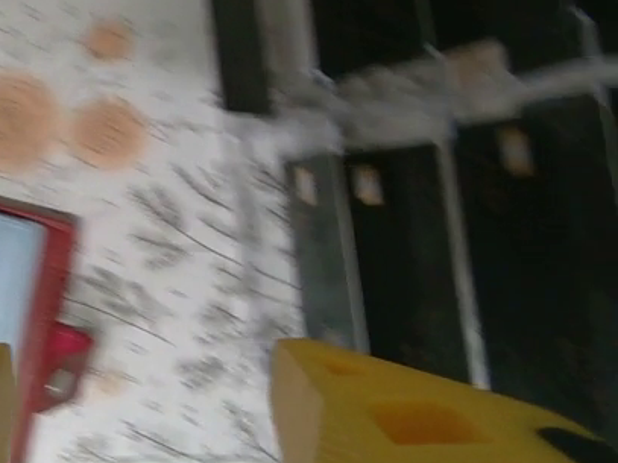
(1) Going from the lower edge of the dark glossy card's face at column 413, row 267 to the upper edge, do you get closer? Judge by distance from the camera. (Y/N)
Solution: Y
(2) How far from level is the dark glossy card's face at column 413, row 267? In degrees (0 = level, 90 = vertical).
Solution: 38°
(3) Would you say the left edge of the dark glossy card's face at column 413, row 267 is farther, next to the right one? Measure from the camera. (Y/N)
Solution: Y
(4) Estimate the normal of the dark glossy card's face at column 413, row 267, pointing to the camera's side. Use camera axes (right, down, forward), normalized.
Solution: x=-0.47, y=0.08, z=-0.88
